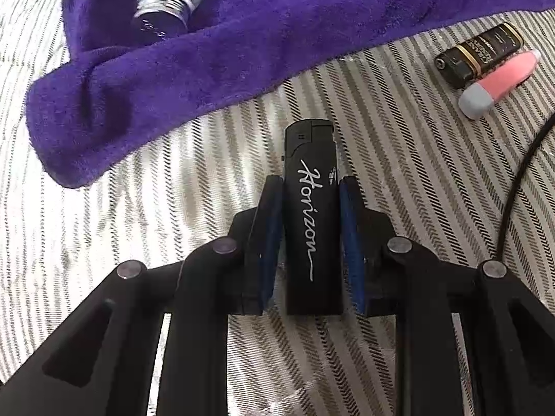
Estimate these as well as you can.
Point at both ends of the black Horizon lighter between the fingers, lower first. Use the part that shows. column 317, row 315 and column 307, row 119
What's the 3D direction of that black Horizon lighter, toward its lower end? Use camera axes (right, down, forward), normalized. (0.01, 0.99, -0.15)
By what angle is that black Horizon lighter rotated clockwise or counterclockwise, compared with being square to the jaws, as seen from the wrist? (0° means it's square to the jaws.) 3° counterclockwise
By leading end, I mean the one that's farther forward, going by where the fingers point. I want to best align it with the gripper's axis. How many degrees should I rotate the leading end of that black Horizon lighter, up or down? turn it 48° down
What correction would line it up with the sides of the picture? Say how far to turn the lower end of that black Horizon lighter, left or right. turn it 3° left
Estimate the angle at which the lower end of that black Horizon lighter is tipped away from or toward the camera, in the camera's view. 7° toward
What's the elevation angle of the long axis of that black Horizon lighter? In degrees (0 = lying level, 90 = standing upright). 5°
